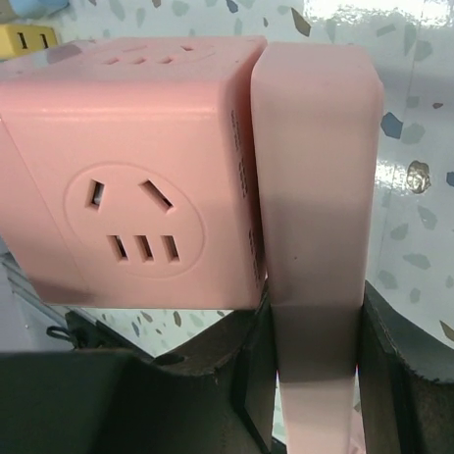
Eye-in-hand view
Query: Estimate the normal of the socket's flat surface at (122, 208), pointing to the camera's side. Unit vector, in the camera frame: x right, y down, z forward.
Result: x=-0.16, y=0.57, z=-0.81
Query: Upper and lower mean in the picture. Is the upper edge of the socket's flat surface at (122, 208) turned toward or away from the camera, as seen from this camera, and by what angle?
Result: 35 degrees toward the camera
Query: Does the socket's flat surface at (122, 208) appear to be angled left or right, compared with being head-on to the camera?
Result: left
